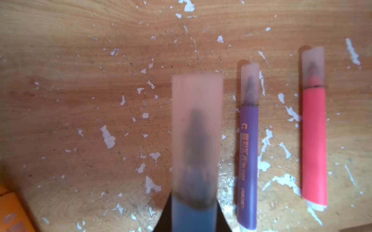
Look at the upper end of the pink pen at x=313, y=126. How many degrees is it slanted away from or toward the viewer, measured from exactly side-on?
2 deg away
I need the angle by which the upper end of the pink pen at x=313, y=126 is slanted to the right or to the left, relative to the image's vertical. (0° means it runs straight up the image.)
1 deg left
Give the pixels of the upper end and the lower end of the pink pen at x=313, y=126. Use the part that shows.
x=311, y=48 and x=315, y=210
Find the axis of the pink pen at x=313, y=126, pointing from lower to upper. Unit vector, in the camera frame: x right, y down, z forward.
x=0.06, y=-1.00, z=0.05
